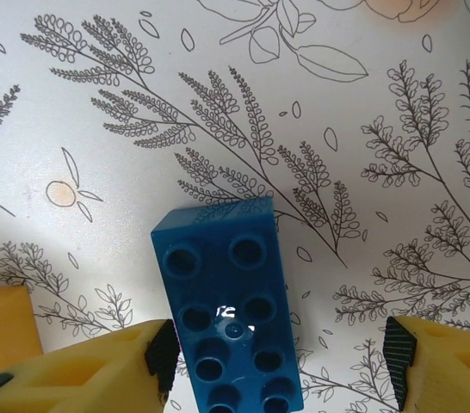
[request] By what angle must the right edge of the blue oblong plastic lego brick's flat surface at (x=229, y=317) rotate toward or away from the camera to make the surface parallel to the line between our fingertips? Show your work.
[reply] Normal (right, down, forward): [-0.08, 0.23, -0.97]
Line between the fingertips: [0.99, -0.02, -0.13]
Result: Turn it toward the camera by 2 degrees
